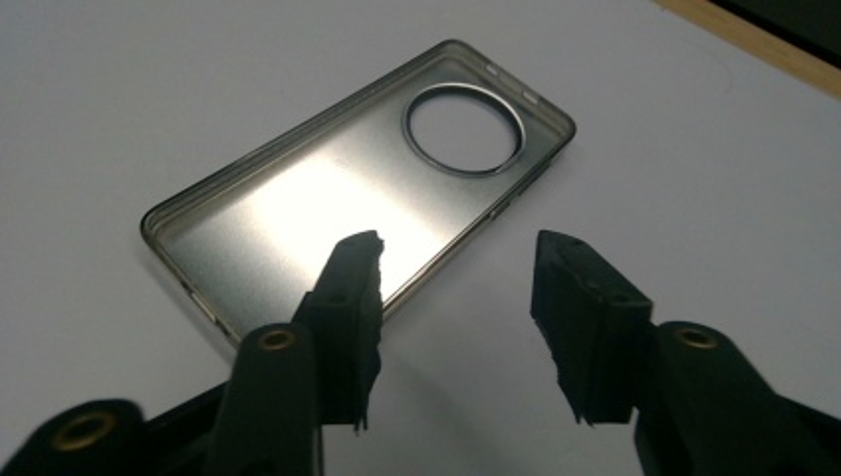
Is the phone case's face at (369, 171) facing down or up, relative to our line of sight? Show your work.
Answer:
Normal (right, down, forward): x=0.18, y=-0.48, z=-0.86
Result: up
